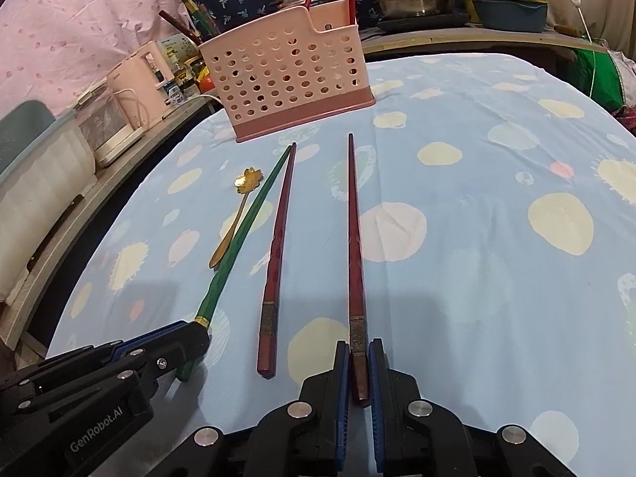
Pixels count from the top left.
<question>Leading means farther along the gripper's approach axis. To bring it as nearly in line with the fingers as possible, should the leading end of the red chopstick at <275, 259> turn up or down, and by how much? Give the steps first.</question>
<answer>Ends: upper <294, 142>; lower <265, 378>
Axis, lower to upper (right, down, forward): x=0.00, y=-0.67, z=0.75
Fingers: x=0.13, y=-0.13, z=0.98
Result: Turn it 34 degrees down</answer>
